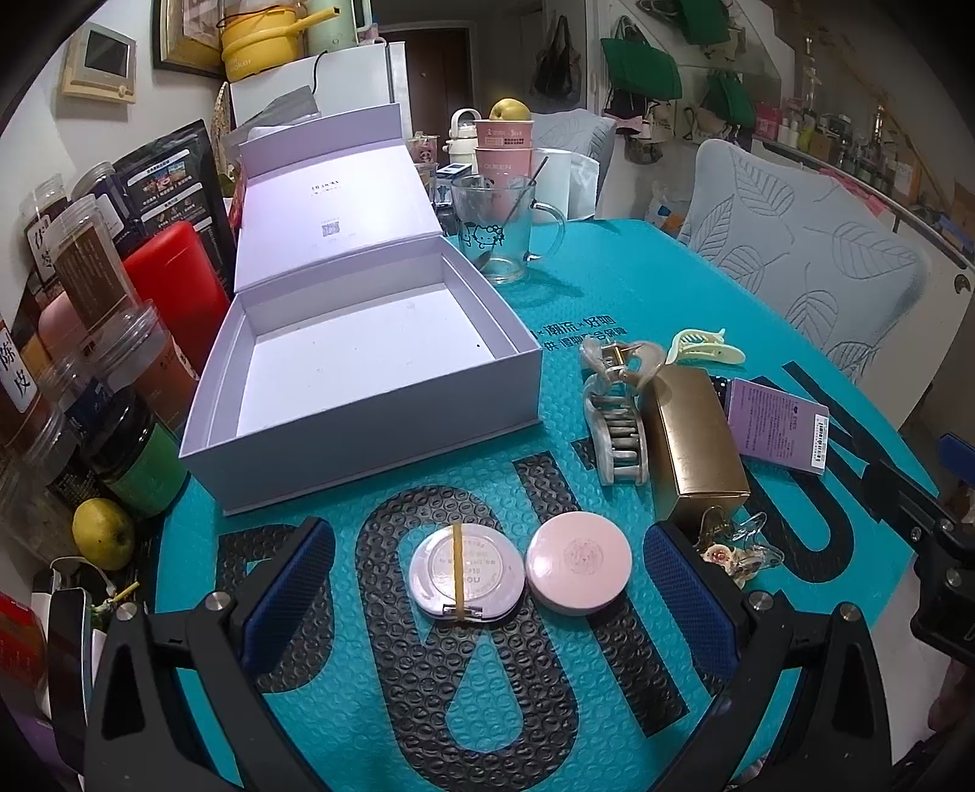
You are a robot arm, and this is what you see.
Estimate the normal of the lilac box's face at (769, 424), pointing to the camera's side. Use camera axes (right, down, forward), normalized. x=-0.23, y=-0.22, z=-0.95
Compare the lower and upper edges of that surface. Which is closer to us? the lower edge
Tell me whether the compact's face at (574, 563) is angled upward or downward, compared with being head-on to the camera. up
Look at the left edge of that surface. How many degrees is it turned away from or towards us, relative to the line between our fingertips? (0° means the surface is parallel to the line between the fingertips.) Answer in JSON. {"direction": "away", "degrees": 4}
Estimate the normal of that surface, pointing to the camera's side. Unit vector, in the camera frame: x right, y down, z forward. x=-0.05, y=-0.71, z=-0.71
